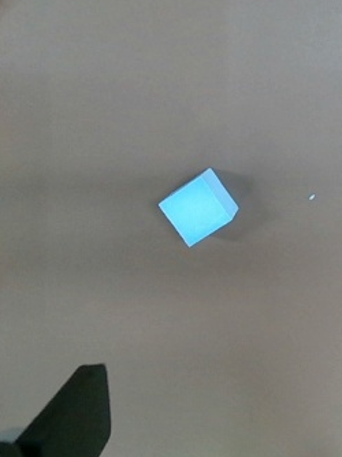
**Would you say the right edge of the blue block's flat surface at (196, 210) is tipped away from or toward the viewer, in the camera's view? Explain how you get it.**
Normal (right, down, forward): [-0.25, 0.24, -0.94]
Result: Toward the viewer.

